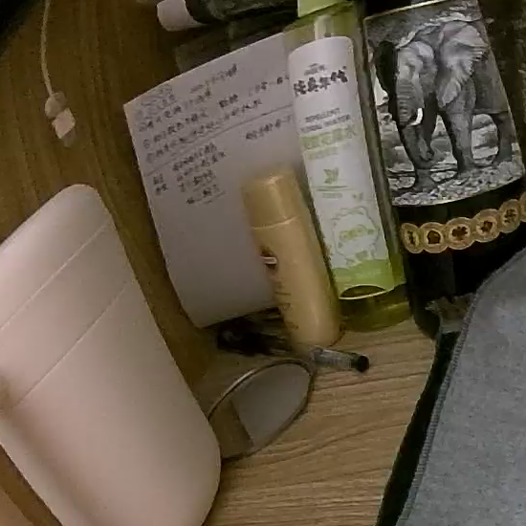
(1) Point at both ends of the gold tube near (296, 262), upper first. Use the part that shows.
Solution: (276, 170) and (322, 353)
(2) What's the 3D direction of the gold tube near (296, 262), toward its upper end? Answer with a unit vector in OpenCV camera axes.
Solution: [-0.33, -0.90, -0.29]
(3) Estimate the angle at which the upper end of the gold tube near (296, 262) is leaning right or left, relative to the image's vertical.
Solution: left by 14 deg
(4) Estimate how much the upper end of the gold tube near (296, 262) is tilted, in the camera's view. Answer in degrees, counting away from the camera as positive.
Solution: -19
